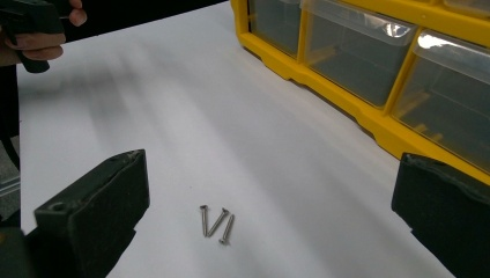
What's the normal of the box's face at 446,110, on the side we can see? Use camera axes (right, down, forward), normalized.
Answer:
x=-0.83, y=0.43, z=-0.35
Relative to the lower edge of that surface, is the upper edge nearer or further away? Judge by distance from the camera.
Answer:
Nearer
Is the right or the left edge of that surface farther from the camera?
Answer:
The left edge
